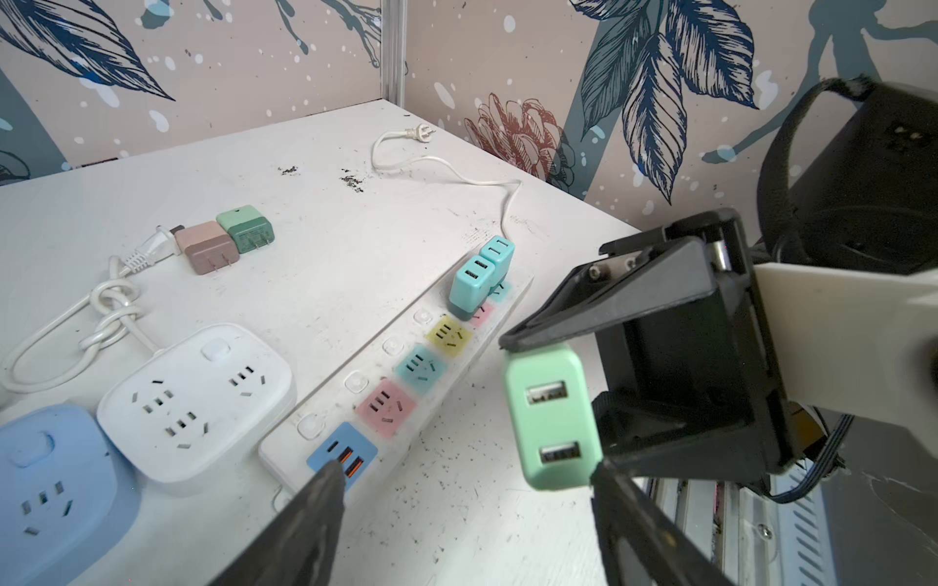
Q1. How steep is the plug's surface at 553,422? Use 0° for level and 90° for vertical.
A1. 49°

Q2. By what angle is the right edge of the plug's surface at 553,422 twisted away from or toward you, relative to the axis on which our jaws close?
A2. 12° toward

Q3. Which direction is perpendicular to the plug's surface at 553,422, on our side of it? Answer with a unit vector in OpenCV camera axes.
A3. (-0.19, -0.01, -0.98)

